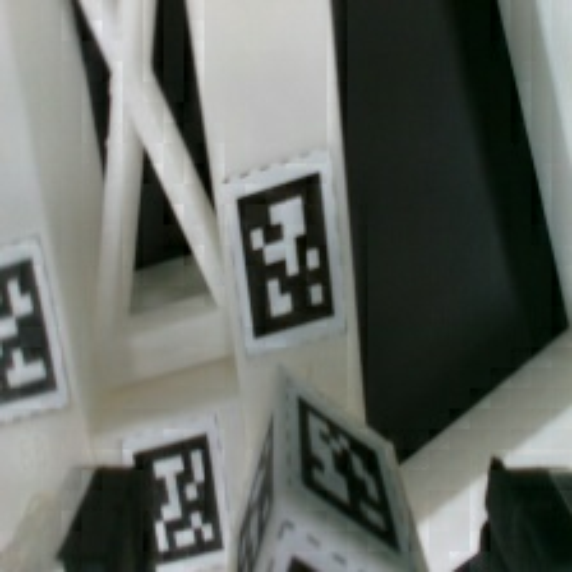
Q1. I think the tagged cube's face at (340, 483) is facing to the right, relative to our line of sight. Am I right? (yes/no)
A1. yes

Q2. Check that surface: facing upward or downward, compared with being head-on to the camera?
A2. upward

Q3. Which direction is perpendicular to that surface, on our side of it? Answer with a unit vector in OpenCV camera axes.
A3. x=0.40, y=-0.87, z=-0.29

